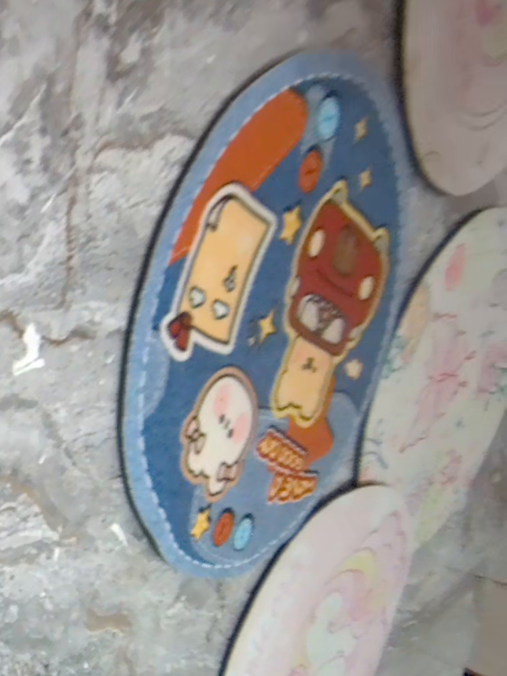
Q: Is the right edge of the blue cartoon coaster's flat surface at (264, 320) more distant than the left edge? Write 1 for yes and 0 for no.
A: 1
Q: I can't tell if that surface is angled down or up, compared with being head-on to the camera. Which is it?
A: Down.
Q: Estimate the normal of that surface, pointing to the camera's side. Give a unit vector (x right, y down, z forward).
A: (0.91, 0.13, -0.38)
